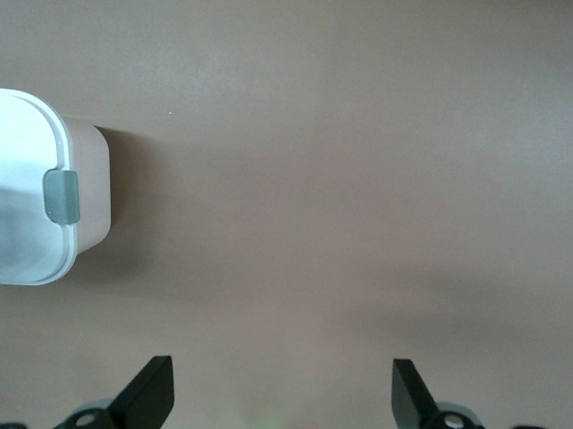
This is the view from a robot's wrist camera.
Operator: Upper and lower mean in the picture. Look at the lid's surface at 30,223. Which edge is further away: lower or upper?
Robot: The lower edge
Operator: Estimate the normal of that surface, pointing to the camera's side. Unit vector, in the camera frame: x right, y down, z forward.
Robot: x=-0.05, y=0.19, z=-0.98
